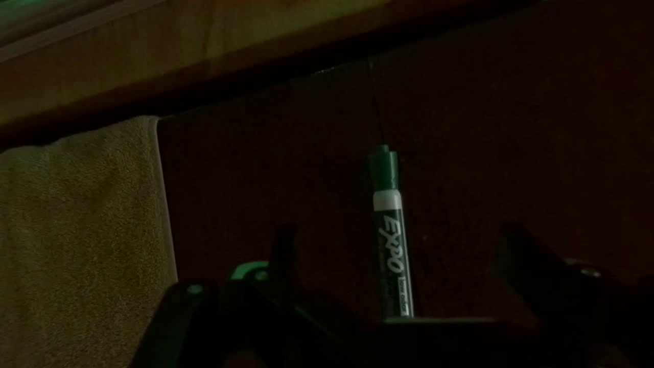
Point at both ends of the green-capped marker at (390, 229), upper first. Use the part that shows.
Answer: (381, 145) and (399, 318)
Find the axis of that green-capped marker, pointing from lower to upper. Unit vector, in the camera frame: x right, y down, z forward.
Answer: x=-0.09, y=-0.99, z=0.08
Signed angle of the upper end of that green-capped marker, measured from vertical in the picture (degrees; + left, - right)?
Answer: 6
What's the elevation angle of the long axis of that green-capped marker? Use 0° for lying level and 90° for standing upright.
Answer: 0°
